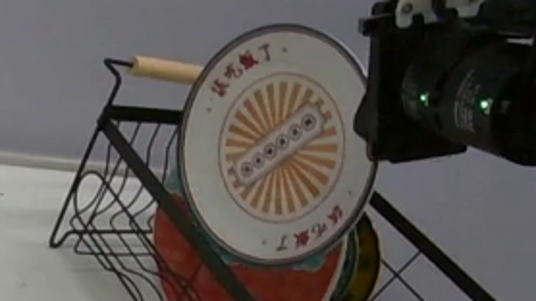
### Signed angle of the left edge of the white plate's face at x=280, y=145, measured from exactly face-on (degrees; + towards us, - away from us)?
-4

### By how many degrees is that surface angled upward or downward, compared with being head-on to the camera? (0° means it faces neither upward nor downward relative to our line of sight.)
1° upward

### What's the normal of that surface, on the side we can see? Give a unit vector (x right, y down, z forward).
(-0.08, -0.02, -1.00)

